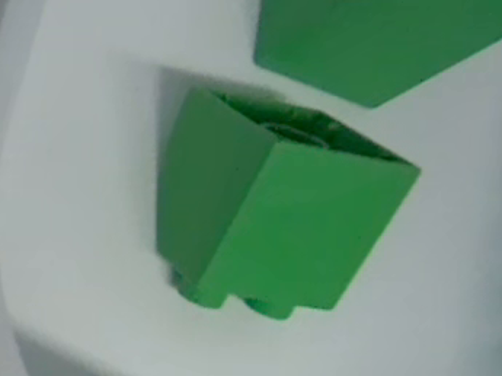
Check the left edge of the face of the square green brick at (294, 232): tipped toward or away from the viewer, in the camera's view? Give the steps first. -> Normal (right, down, forward): [0.46, 0.42, -0.78]
Result: Toward the viewer.
